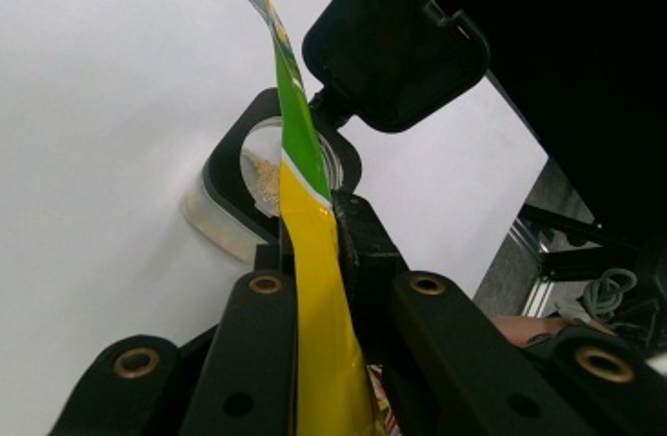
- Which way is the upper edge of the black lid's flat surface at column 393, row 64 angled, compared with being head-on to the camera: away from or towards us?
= towards
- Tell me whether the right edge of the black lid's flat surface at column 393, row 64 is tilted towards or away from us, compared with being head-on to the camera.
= towards
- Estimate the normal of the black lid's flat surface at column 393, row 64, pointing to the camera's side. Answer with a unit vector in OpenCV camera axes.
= x=-0.37, y=0.70, z=-0.61
